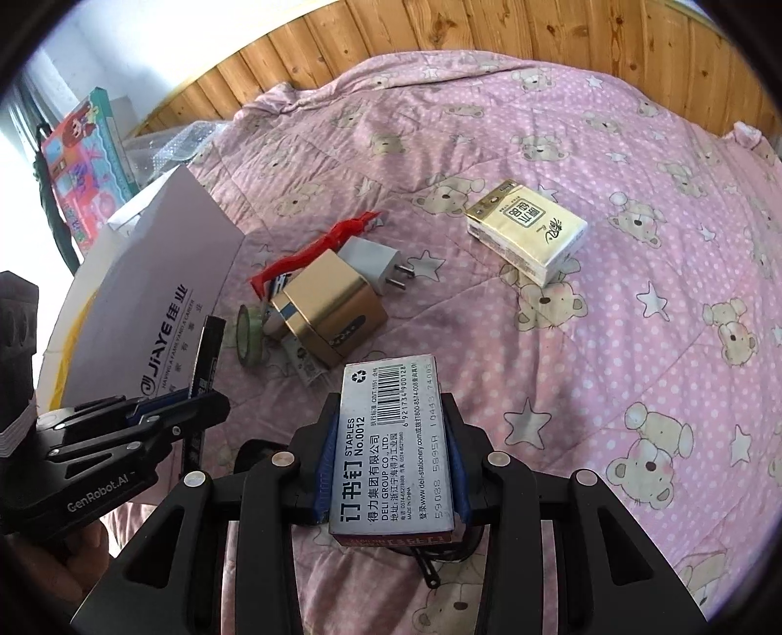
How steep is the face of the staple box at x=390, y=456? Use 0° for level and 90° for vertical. 19°
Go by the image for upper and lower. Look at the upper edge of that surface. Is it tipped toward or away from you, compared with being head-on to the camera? away
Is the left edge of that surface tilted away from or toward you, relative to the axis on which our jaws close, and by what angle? 12° away
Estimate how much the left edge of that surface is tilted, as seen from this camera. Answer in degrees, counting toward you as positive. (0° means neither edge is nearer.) -13
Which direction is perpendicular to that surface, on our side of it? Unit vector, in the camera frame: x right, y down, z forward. (-0.20, -0.74, -0.64)
